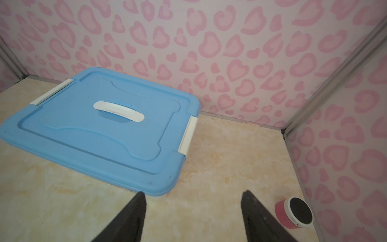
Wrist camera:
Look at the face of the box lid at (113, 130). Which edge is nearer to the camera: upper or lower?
The lower edge

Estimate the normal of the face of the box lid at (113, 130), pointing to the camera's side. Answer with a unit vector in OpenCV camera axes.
x=0.14, y=-0.67, z=-0.73

